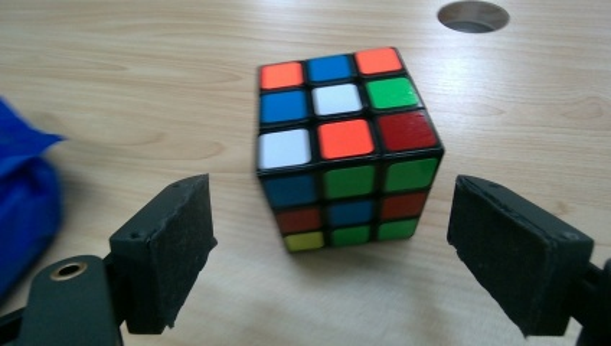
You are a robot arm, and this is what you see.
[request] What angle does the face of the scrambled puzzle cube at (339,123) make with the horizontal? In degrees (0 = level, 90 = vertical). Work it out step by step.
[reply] Normal (right, down, forward): x=-0.11, y=-0.55, z=-0.83
Up: x=-0.11, y=-0.60, z=-0.79
Result: 3°
